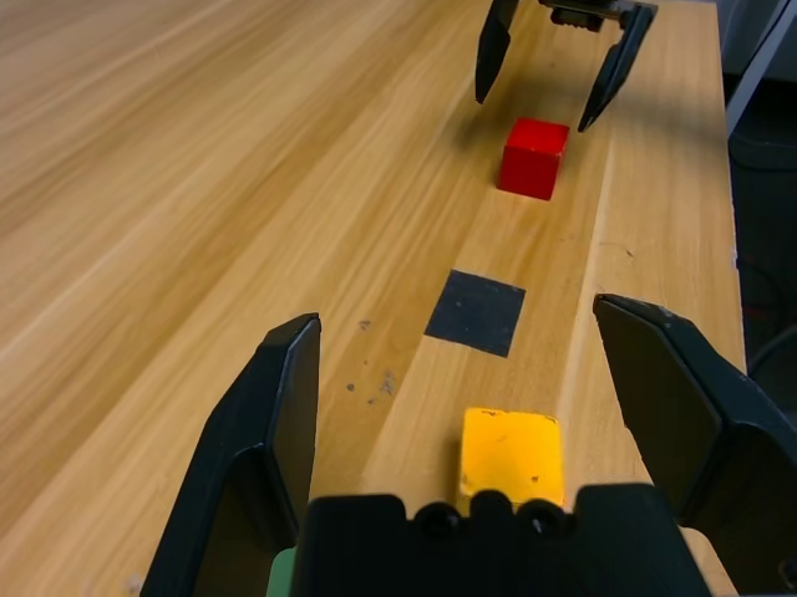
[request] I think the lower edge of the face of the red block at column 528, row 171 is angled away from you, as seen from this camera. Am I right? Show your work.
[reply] Normal (right, down, forward): x=-0.39, y=0.67, z=-0.63
Result: yes
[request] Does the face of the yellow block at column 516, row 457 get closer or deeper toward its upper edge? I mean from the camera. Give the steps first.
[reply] Normal (right, down, forward): x=-0.01, y=-0.65, z=-0.76
Result: deeper
